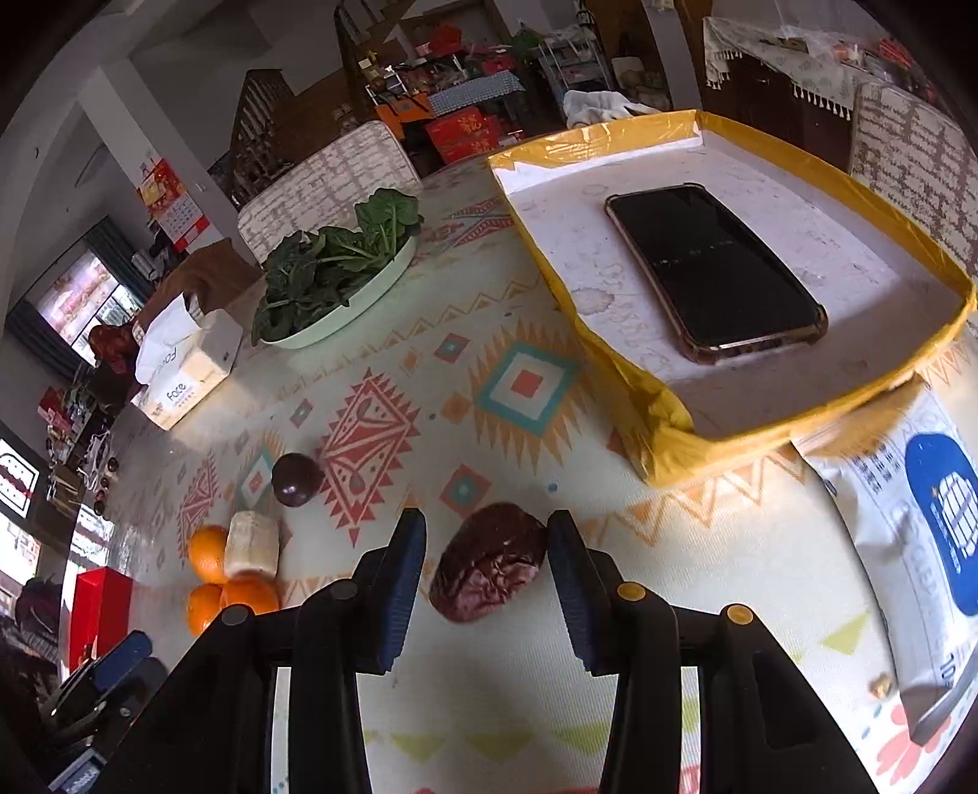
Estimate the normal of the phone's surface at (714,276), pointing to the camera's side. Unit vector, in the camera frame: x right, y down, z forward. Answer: [-0.37, -0.58, -0.73]
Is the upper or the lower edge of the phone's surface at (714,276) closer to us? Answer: lower
